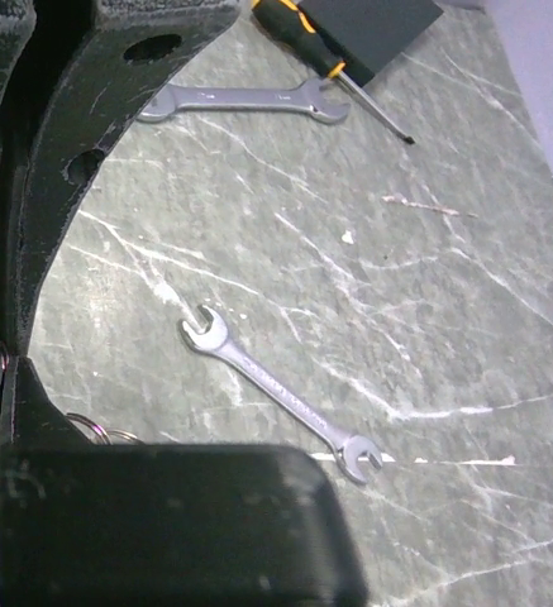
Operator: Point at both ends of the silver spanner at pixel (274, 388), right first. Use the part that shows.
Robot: (375, 472) and (186, 316)
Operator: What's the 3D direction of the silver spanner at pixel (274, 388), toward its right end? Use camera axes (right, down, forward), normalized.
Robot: (0.71, 0.64, 0.29)
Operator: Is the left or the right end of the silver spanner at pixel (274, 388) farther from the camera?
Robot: right
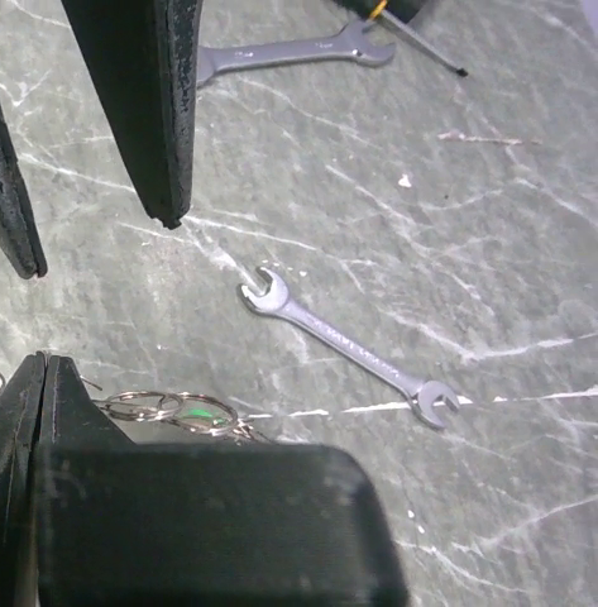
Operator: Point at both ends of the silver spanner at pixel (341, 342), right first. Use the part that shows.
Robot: (454, 415) and (244, 280)
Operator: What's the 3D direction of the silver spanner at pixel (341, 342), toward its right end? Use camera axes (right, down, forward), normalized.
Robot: (0.79, 0.55, 0.26)
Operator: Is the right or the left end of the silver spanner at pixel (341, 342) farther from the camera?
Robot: right
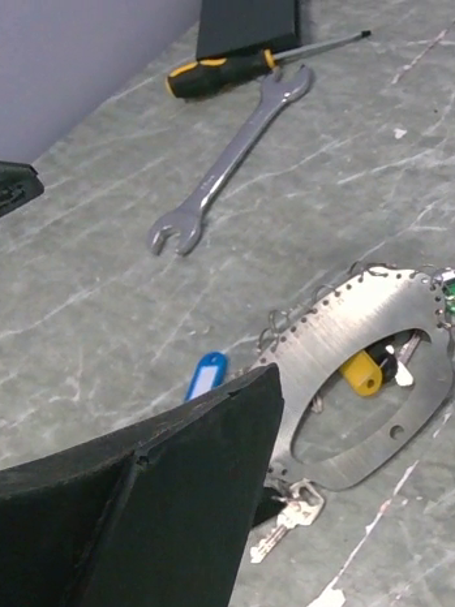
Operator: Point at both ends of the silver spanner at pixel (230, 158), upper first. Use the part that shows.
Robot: (301, 61) and (159, 257)
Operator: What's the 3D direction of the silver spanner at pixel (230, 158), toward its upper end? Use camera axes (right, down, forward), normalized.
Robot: (0.49, -0.84, 0.24)
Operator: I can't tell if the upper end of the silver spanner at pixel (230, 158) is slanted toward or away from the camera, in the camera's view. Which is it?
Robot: away
